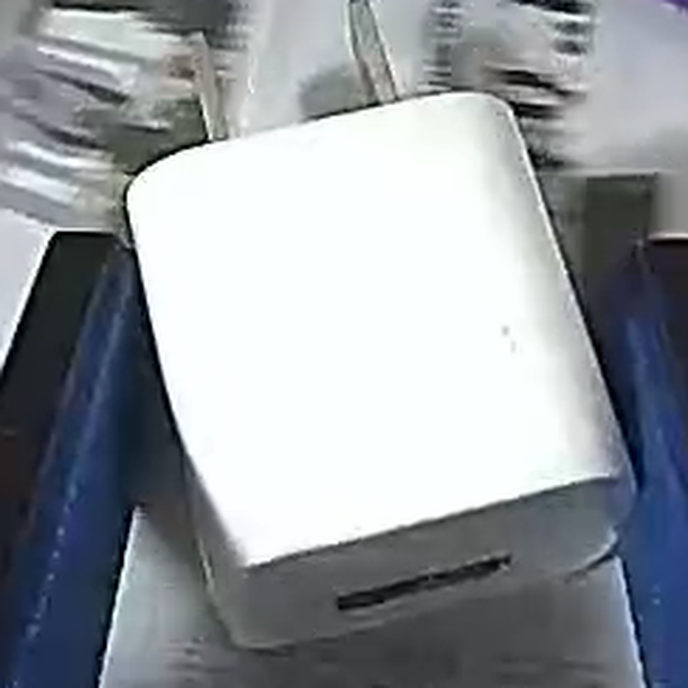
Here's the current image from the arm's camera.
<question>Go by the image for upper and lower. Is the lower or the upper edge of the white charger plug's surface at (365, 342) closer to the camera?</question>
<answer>Lower.</answer>
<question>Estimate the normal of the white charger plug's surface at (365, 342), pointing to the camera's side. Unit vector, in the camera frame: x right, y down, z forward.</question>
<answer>(-0.06, -0.28, -0.96)</answer>
